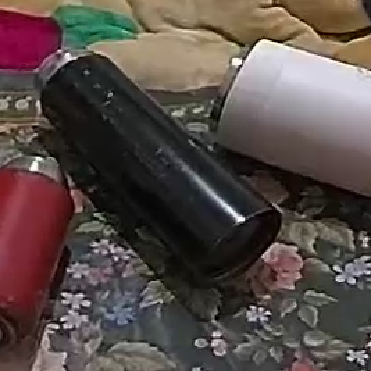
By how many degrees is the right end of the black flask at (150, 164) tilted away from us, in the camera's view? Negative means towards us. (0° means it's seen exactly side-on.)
-34
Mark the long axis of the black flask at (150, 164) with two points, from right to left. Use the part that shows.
(254, 263) and (49, 61)
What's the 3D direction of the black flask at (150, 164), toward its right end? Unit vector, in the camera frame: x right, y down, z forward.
[0.60, 0.61, -0.51]
